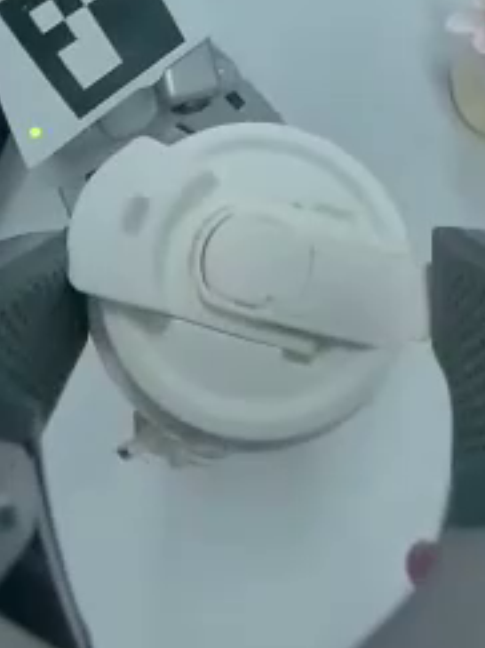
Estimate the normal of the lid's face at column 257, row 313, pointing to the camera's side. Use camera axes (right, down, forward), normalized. x=0.00, y=0.20, z=-0.98
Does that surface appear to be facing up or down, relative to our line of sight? down
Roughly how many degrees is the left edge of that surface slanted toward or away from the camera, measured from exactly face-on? 2 degrees toward the camera
